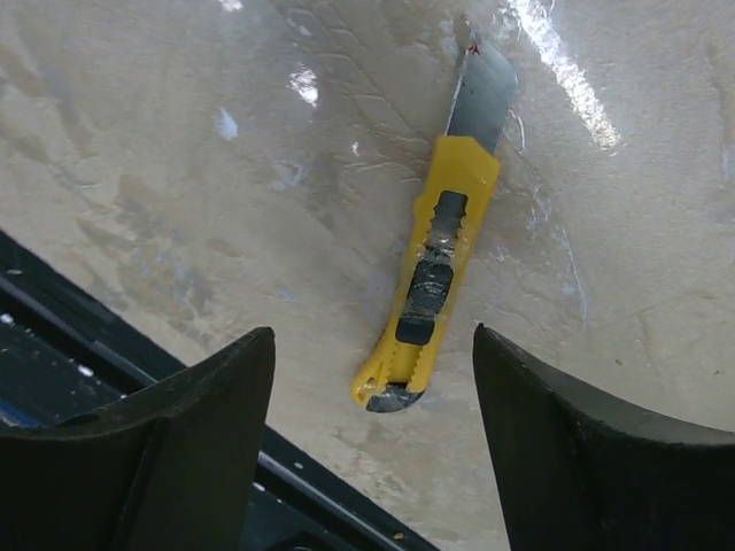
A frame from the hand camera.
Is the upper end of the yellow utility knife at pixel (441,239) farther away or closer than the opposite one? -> Closer
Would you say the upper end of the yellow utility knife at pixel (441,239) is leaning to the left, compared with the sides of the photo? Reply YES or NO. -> NO
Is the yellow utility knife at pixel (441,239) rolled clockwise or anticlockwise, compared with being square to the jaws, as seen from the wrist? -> Clockwise
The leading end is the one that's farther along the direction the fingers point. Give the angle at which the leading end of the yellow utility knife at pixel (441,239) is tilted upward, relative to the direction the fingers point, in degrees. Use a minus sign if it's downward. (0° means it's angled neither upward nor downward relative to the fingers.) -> 70
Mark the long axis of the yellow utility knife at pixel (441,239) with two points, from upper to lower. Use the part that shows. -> (501,43) and (386,416)
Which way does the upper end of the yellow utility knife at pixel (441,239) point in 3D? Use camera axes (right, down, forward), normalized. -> [0.20, -0.85, -0.48]
